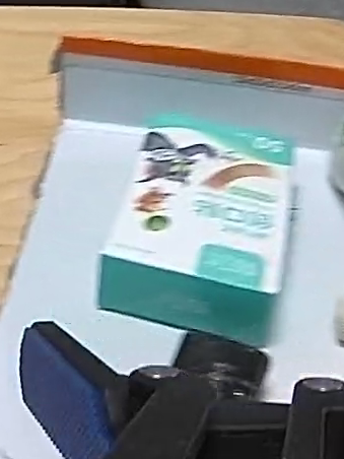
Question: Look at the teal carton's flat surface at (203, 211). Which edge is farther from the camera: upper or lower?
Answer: upper

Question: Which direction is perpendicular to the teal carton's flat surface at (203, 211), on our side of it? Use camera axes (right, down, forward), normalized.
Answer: (0.12, -0.73, -0.68)

